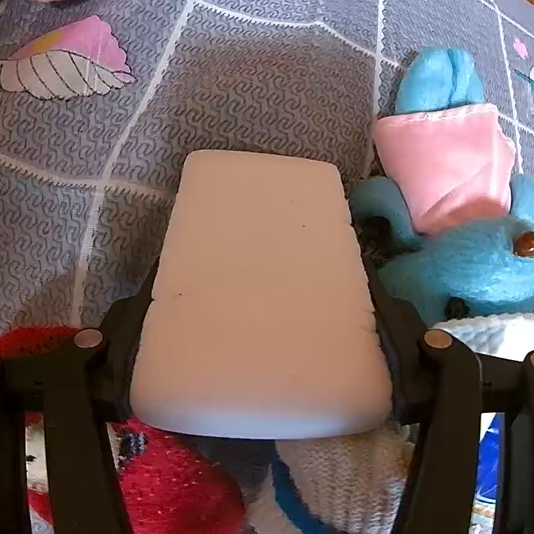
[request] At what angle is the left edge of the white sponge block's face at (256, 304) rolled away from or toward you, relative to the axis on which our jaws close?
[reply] 5° toward.
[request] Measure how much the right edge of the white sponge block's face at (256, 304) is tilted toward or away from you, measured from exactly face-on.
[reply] 5° away.
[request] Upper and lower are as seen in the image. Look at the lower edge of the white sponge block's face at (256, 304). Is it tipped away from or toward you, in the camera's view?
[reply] Toward.
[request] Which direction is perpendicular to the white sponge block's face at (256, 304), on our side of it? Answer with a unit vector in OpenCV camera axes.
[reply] [0.09, -0.62, -0.78]
